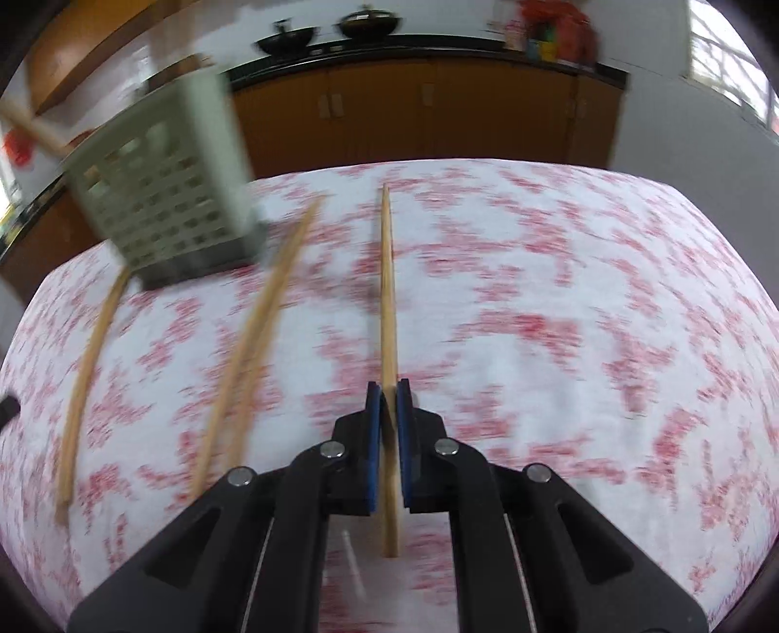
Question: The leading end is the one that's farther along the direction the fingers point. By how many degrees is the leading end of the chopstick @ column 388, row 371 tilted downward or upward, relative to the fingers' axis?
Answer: Up by 36 degrees

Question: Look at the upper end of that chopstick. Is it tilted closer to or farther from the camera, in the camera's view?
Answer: Farther

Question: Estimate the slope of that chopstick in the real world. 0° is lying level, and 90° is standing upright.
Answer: 0 degrees

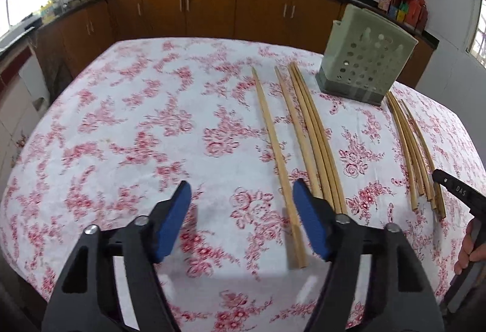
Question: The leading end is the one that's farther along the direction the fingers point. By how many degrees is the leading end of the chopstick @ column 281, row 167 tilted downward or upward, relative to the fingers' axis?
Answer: Up by 35 degrees

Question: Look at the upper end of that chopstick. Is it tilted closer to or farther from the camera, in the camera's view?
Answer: Farther

